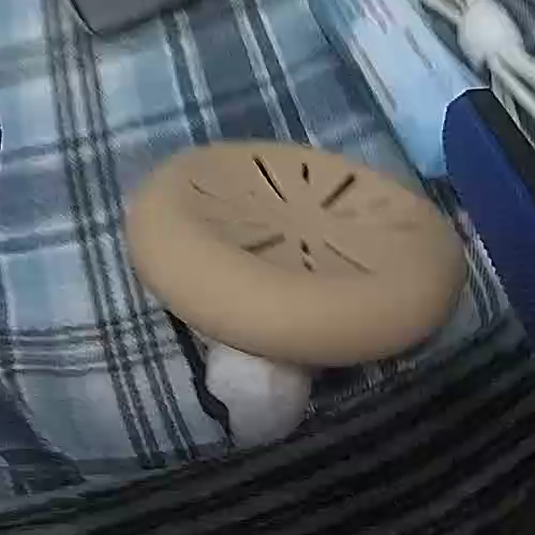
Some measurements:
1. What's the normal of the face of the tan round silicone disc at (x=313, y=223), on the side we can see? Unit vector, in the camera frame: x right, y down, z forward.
x=0.06, y=-0.70, z=-0.71
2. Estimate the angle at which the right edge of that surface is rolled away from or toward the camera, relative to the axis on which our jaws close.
Away from the camera by 1°.
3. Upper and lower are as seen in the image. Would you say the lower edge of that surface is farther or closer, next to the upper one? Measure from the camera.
Closer.
